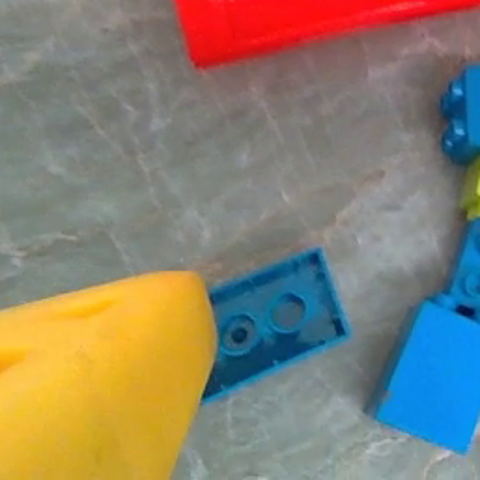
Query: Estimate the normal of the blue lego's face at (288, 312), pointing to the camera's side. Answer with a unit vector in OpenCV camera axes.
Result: x=-0.08, y=-0.23, z=-0.97
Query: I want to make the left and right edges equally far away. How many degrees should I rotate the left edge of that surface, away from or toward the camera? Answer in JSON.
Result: {"turn": "toward", "degrees": 2}
